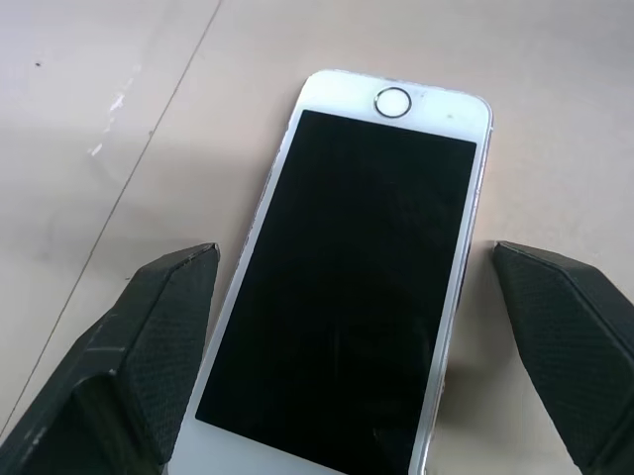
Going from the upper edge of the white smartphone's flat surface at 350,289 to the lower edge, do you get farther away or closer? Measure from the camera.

Closer

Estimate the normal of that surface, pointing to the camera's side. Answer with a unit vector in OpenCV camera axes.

x=-0.14, y=-0.32, z=-0.94

